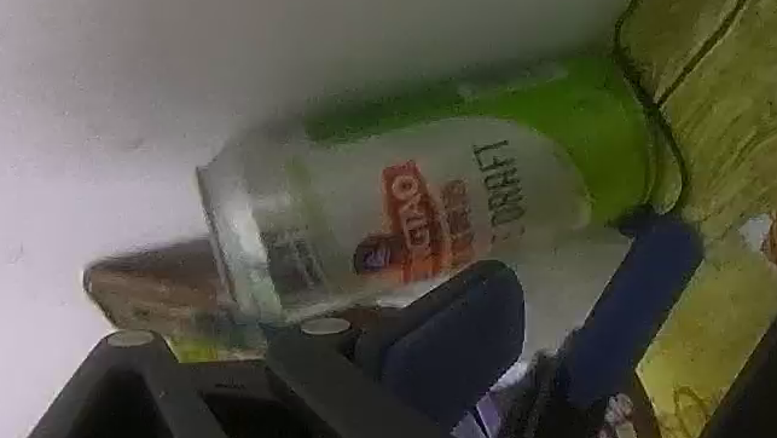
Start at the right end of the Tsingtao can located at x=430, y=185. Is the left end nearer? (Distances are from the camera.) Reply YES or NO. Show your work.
Ends: left x=215, y=250; right x=648, y=118
Axis, right to left (right, down, forward): [-0.94, 0.30, -0.17]
Result: YES
